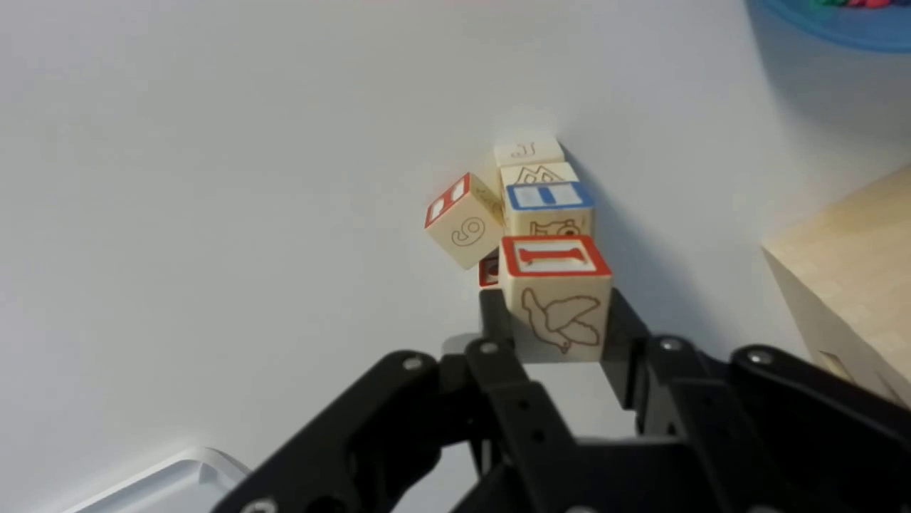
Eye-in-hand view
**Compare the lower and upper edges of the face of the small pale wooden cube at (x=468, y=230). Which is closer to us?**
Upper.

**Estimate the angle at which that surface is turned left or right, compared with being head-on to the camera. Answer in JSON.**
{"direction": "left", "degrees": 2}

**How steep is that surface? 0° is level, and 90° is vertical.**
2 degrees.

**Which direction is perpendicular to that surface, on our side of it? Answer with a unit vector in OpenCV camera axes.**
x=-0.05, y=0.50, z=-0.86

